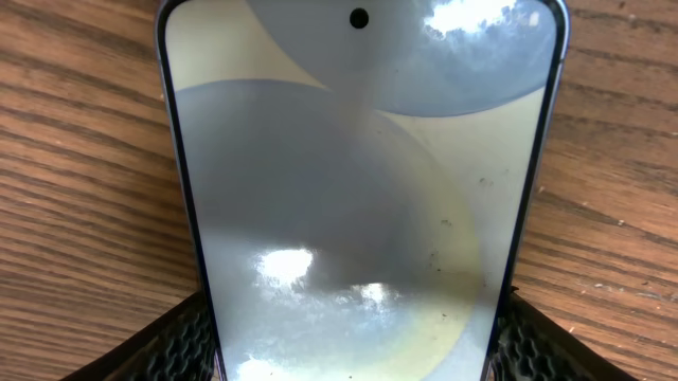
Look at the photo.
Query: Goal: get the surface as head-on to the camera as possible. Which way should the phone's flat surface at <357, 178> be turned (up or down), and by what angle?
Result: turn it 23° up
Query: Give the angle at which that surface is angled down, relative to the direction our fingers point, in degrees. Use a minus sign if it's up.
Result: -1
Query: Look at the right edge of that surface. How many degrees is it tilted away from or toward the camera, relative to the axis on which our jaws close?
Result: 2° toward
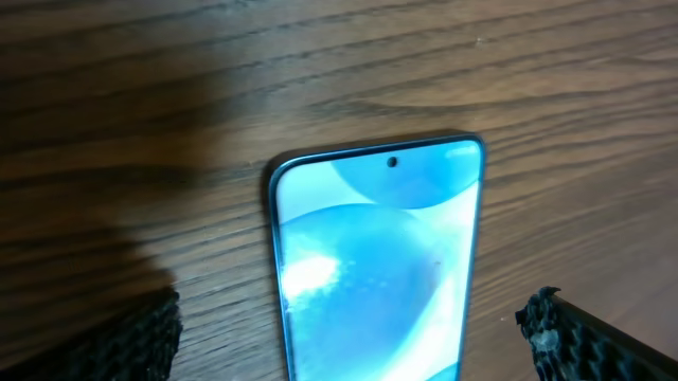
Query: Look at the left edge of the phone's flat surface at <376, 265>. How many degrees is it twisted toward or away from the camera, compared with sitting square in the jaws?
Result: 25° toward
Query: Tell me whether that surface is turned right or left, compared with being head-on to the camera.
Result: right
